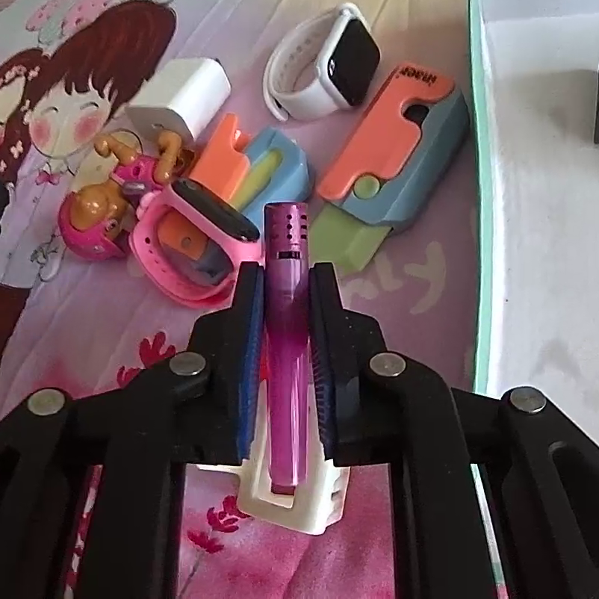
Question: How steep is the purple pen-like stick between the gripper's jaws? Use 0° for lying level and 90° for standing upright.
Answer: 19°

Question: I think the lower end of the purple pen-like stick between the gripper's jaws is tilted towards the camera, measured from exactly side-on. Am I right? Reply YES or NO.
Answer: NO

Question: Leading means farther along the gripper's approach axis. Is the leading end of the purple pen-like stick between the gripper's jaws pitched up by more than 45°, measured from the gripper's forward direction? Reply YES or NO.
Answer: YES

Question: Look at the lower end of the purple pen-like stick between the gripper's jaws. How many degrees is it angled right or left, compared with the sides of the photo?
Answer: 0°

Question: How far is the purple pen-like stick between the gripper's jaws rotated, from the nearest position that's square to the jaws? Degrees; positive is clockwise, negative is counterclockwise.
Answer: -1

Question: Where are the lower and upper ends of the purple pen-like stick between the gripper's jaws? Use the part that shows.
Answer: (288, 497) and (286, 202)

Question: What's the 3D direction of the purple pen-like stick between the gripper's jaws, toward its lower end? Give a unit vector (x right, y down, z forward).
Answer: (0.01, 1.00, 0.10)

